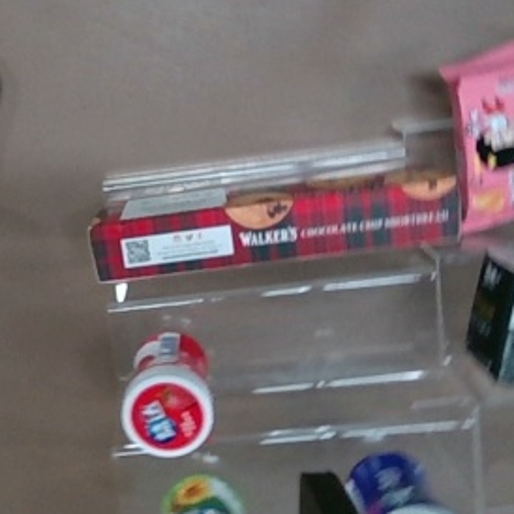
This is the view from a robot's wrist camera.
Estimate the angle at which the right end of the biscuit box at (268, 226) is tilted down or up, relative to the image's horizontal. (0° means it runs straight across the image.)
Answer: 7 degrees up
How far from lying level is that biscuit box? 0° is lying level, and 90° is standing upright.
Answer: 1 degree
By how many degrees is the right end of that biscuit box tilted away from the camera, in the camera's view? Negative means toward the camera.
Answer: 4
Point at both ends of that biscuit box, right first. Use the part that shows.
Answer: (460, 202) and (91, 248)
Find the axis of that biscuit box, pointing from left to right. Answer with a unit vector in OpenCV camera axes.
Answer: (0.99, -0.12, 0.04)
